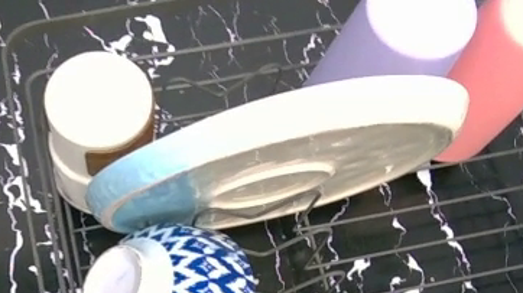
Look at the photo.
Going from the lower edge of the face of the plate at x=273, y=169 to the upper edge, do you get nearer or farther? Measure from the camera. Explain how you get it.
Normal (right, down, forward): x=0.23, y=0.93, z=-0.29
Result: nearer
